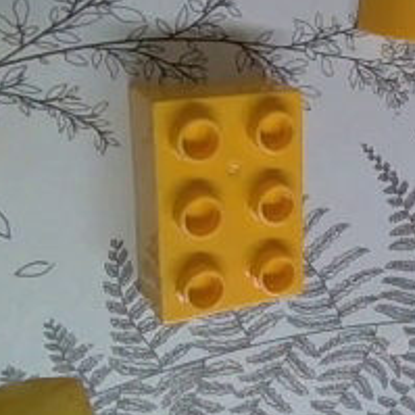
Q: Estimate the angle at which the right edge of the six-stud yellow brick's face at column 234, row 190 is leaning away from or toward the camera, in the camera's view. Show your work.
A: Normal (right, down, forward): (0.30, 0.29, -0.91)
Result: 20 degrees away.
